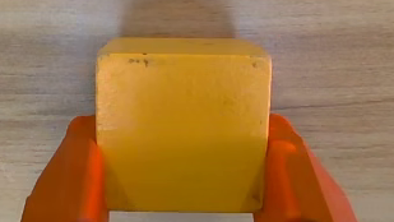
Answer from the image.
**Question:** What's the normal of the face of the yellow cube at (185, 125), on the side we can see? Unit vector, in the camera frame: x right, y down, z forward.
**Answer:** x=0.06, y=0.23, z=-0.97

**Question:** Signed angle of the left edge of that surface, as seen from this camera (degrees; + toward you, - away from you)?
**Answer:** 2

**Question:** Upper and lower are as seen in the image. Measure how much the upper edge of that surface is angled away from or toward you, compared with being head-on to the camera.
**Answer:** Toward me by 15°

